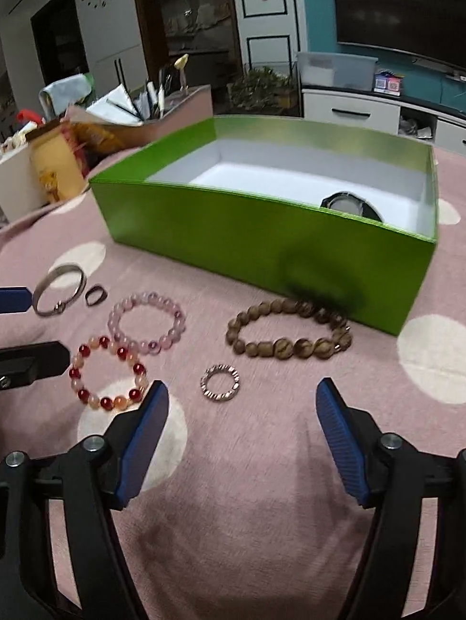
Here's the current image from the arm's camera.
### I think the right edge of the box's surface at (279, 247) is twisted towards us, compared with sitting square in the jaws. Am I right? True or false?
True.

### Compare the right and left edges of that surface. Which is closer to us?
Right.

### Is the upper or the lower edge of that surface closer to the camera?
Upper.

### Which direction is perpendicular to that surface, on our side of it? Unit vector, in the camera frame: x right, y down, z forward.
(-0.51, 0.69, -0.50)

